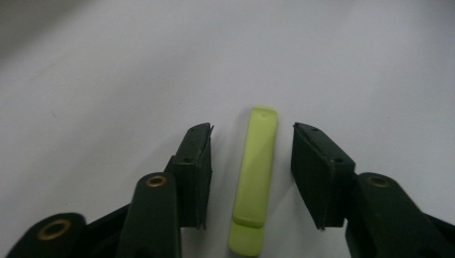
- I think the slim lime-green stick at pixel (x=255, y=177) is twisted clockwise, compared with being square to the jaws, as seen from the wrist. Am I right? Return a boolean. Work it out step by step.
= Ends: upper (x=265, y=106); lower (x=243, y=256)
Axis, lower to upper (right, down, forward): x=0.20, y=-0.88, z=0.43
Fingers: x=0.00, y=-0.30, z=0.95
Result: True
